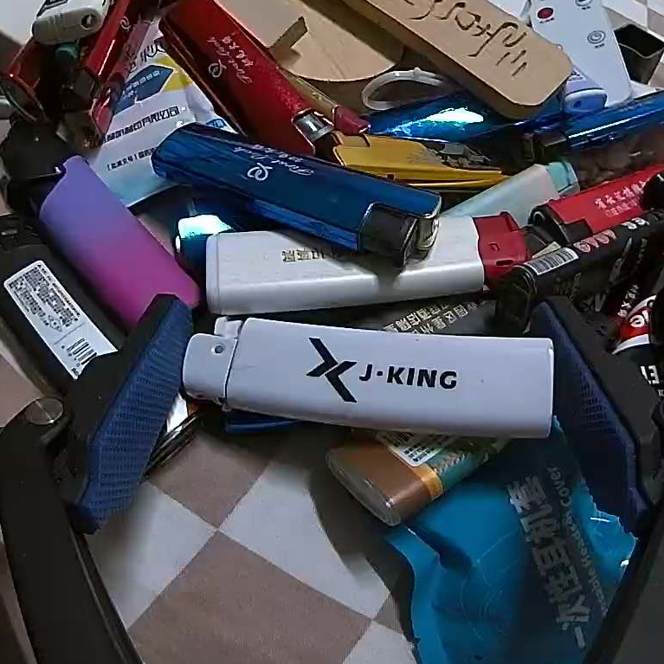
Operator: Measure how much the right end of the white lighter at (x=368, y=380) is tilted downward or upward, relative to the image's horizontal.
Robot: Downward by 5°.
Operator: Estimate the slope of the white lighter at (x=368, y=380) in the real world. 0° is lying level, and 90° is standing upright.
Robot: 17°.
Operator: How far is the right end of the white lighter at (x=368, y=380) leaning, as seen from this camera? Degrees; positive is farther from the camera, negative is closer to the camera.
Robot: -9
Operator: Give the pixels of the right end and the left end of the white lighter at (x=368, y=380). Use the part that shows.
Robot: (x=553, y=388) and (x=185, y=353)
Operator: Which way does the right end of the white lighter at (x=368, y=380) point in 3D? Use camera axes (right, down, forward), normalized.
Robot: (0.97, 0.10, -0.21)
